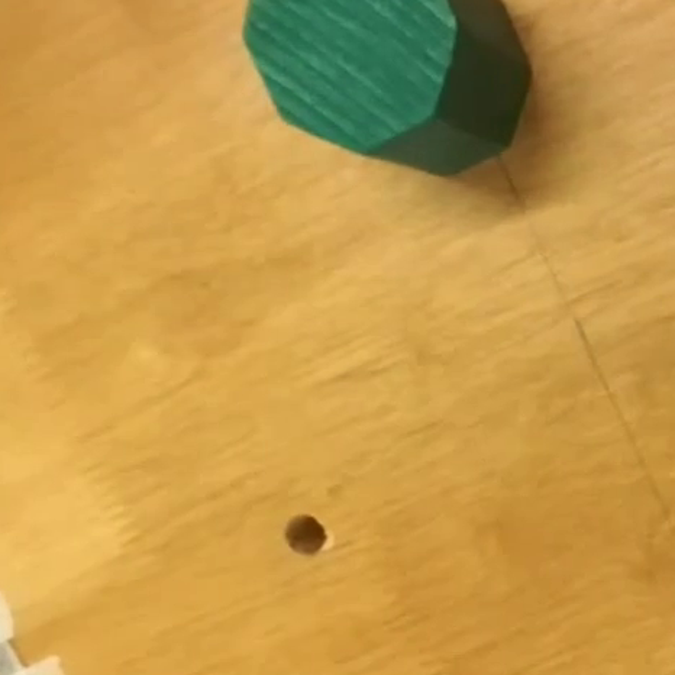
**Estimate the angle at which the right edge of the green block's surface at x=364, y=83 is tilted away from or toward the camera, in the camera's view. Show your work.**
Normal (right, down, forward): (-0.49, 0.09, -0.87)
Result: toward the camera by 27°

